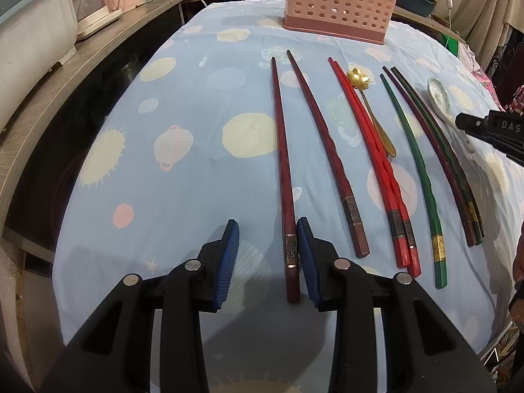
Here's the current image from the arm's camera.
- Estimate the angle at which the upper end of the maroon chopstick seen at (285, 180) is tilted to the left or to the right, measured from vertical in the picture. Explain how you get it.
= Ends: upper (272, 57); lower (293, 304)
Result: 5 degrees left
